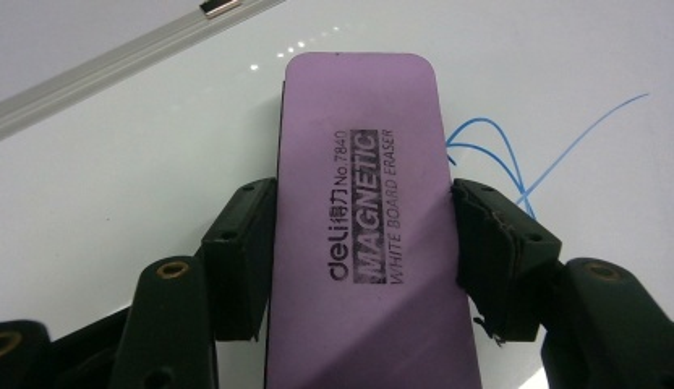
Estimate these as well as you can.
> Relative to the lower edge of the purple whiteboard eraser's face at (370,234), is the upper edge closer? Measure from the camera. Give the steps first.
Normal (right, down, forward): x=0.04, y=-0.36, z=-0.93
Result: no
